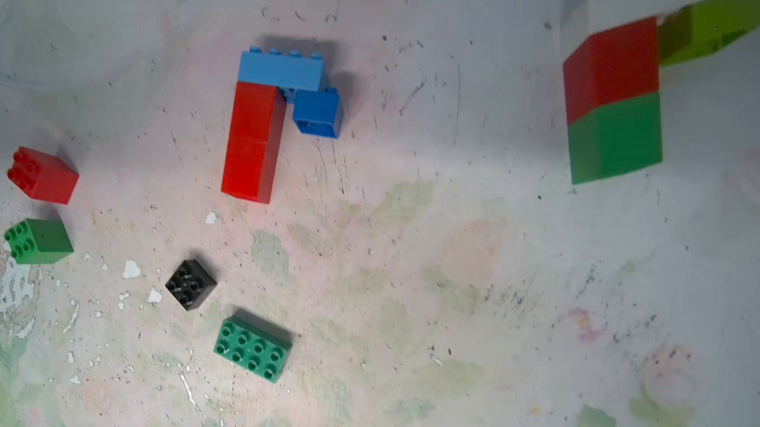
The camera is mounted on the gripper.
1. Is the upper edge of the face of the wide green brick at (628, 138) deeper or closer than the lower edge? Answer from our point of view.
Deeper.
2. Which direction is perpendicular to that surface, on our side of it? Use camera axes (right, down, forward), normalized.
(-0.02, -0.10, -0.99)
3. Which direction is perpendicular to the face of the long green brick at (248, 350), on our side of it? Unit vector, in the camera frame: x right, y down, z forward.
(0.02, -0.12, -0.99)
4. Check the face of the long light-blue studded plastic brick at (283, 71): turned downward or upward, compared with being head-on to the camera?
Upward.
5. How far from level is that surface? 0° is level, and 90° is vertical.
1 degree.
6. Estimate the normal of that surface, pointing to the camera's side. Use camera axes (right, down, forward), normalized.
(0.02, -0.13, -0.99)
